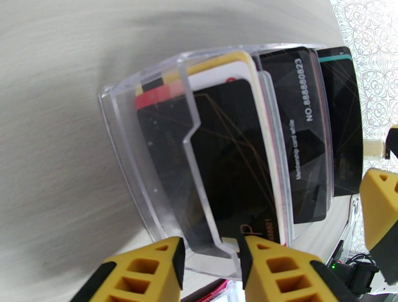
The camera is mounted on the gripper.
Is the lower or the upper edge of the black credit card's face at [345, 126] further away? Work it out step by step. Normal (right, down, forward): x=-0.44, y=0.26, z=-0.86
Result: Lower.
